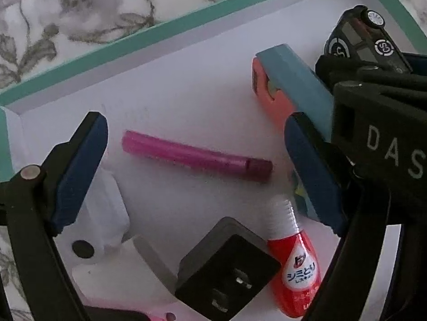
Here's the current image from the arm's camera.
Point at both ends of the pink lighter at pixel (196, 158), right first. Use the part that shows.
(271, 172) and (122, 138)
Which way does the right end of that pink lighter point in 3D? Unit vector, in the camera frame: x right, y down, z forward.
[0.98, 0.22, 0.03]
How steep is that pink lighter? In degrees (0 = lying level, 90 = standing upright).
1°
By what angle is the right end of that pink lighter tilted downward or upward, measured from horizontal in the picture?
13° downward
